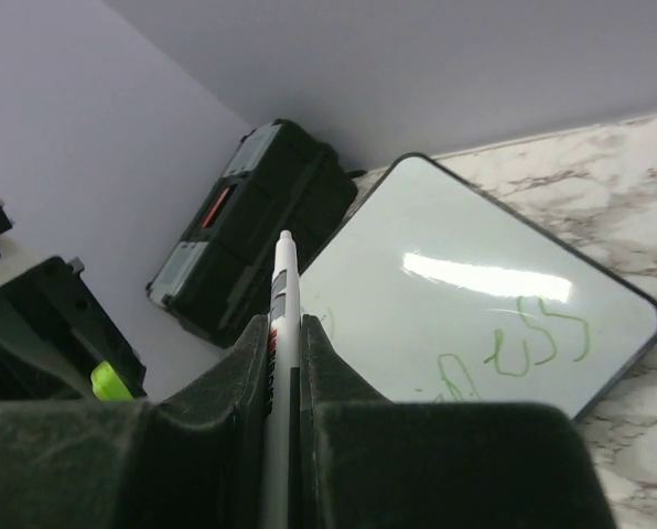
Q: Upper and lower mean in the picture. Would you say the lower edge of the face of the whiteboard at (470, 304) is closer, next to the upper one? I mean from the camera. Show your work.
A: Normal (right, down, forward): x=-0.38, y=-0.27, z=-0.89
Result: Yes
